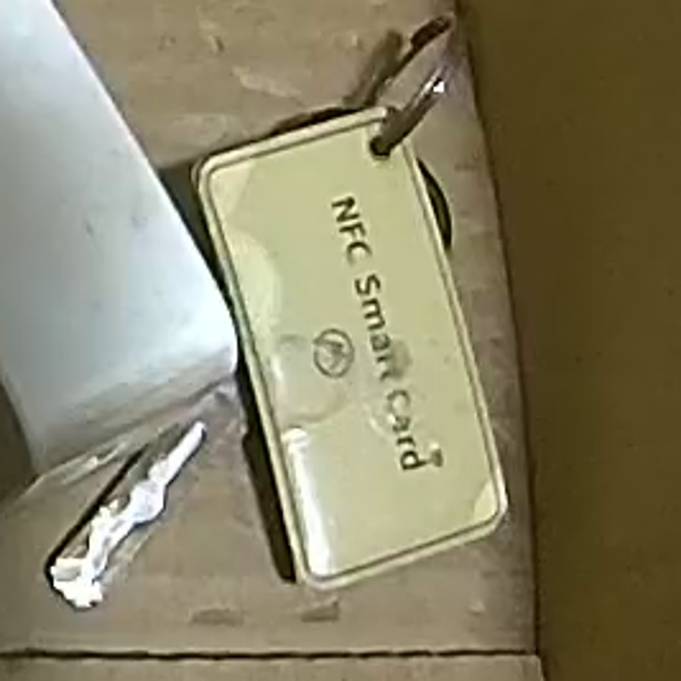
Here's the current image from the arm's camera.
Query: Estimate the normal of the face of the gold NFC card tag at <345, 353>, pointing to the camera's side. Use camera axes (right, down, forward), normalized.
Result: [0.42, -0.18, -0.89]
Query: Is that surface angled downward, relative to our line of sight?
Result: No
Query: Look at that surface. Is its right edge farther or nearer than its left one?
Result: Farther
